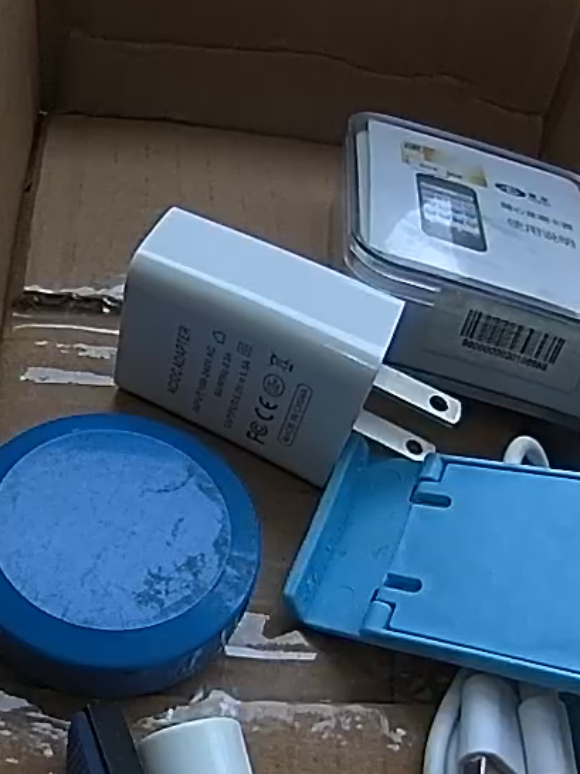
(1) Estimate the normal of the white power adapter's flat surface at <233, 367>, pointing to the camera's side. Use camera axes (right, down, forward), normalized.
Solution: [-0.33, 0.56, -0.76]
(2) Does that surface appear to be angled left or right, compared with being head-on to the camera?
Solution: left
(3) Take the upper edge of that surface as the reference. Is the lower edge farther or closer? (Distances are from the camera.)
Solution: farther
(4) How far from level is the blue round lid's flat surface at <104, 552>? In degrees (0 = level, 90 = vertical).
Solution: 2 degrees
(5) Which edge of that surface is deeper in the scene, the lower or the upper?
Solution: the upper edge
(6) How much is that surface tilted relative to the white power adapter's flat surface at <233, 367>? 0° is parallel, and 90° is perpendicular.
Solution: 86 degrees
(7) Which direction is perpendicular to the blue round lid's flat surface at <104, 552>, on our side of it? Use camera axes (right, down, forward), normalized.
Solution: [0.26, -0.67, -0.70]
